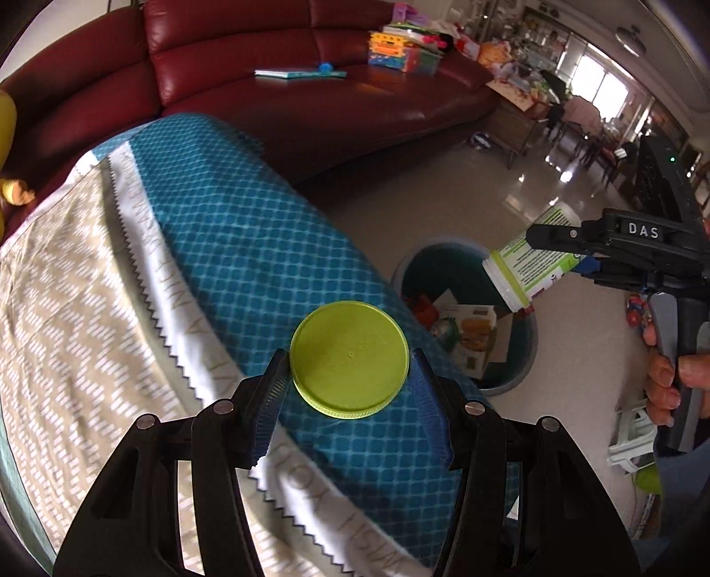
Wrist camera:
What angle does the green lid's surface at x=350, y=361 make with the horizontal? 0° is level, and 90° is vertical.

4 degrees

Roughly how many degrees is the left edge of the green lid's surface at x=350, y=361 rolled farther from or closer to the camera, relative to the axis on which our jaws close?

5 degrees closer to the camera

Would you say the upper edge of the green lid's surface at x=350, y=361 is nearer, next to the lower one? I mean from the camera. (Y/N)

N

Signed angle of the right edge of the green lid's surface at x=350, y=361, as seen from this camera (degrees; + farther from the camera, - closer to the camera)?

7

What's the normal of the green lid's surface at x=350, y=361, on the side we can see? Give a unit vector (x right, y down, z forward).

(0.12, -0.52, -0.85)

